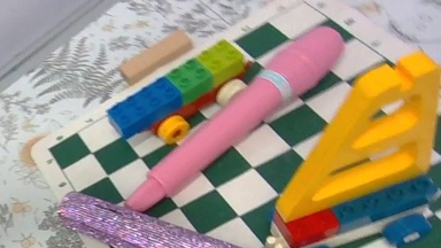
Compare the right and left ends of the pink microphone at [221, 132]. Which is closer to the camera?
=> Left.
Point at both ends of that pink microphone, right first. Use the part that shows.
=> [338, 33] and [129, 210]
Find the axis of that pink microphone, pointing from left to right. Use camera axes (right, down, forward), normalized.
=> x=0.69, y=-0.61, z=0.39
